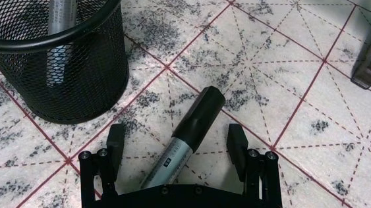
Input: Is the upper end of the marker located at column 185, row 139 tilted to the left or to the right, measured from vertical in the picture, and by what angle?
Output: 33° right
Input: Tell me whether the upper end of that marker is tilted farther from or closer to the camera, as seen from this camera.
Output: Farther
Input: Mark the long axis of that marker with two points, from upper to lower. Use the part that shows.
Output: column 218, row 89 and column 148, row 194
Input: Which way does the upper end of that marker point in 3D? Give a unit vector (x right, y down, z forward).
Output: x=0.54, y=-0.75, z=0.38
